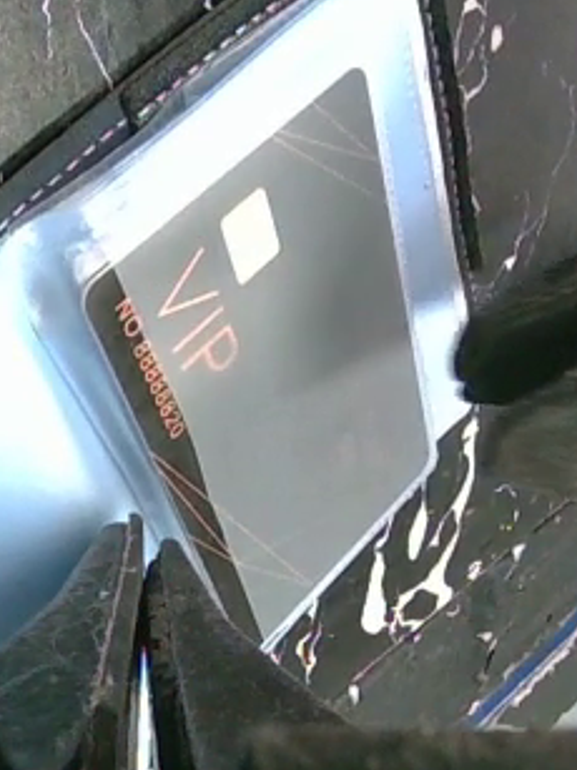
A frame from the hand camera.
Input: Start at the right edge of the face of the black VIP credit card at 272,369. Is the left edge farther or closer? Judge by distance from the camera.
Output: closer
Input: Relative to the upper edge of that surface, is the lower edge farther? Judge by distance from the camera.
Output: yes
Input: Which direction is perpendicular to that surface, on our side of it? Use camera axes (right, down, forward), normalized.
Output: x=0.77, y=0.32, z=-0.56
